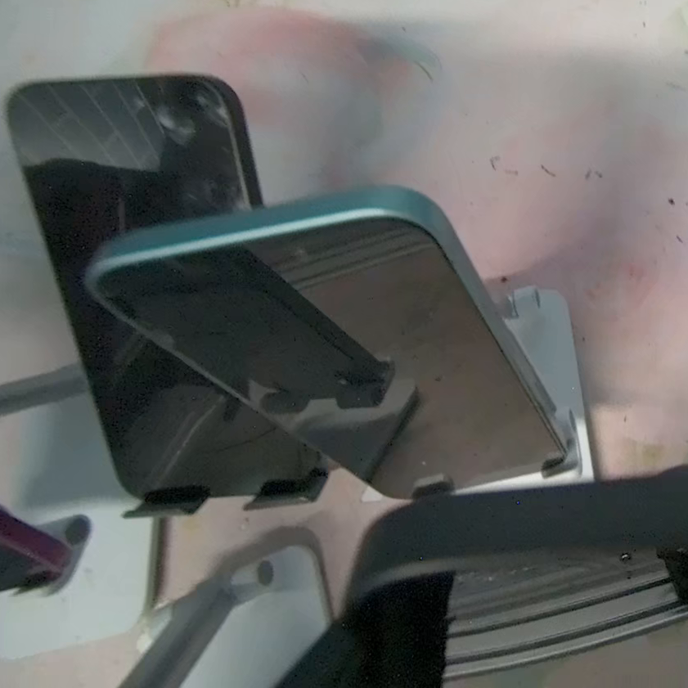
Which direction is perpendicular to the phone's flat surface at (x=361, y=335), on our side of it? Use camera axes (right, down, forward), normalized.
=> [-0.14, 0.86, -0.50]
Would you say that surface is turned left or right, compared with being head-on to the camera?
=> Left.
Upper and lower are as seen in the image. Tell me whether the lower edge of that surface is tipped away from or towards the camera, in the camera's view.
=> Away.
